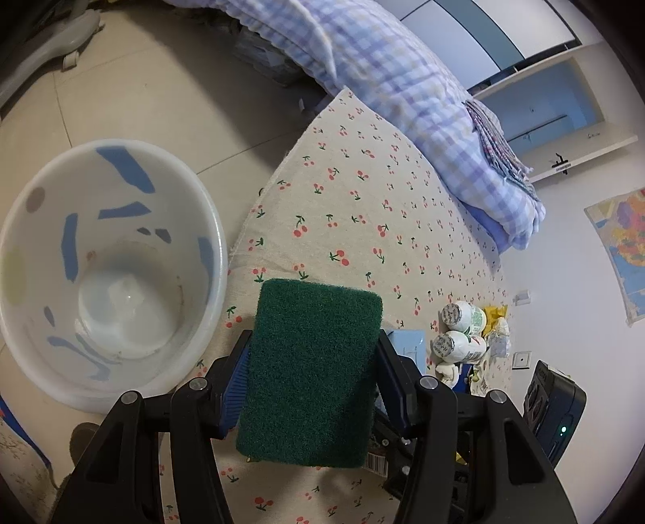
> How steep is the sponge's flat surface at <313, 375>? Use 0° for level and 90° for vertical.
28°.
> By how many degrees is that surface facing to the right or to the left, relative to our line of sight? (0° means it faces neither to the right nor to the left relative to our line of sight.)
3° to the right.
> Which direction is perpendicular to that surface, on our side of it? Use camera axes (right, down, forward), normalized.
x=0.09, y=-0.41, z=-0.91
